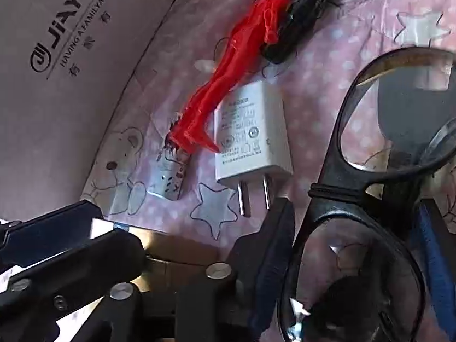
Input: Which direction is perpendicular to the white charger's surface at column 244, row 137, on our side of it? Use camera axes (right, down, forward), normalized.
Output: (-0.54, -0.28, -0.79)
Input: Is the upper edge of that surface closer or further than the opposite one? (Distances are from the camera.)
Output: Further.
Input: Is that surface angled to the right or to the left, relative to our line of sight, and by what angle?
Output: Left by 33 degrees.
